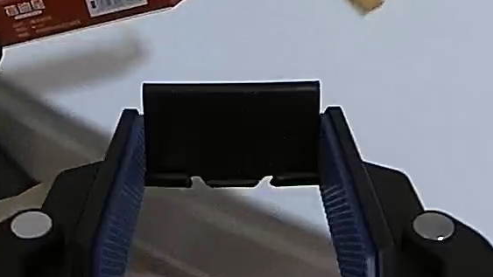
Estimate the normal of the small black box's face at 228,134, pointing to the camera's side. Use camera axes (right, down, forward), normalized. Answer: (0.01, 0.29, -0.96)
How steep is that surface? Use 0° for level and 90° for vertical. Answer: 42°
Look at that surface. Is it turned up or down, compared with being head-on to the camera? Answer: down
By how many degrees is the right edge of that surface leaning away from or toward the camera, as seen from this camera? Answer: 2° toward the camera
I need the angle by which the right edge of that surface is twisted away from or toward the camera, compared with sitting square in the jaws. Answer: 2° toward the camera
